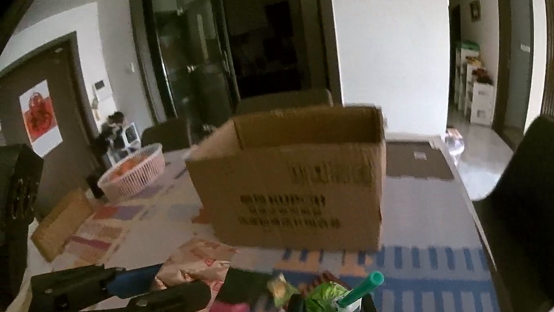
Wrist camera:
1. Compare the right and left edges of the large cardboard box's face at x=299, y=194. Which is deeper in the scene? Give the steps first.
Normal (right, down, forward): (-0.31, 0.47, -0.82)
Result: Left
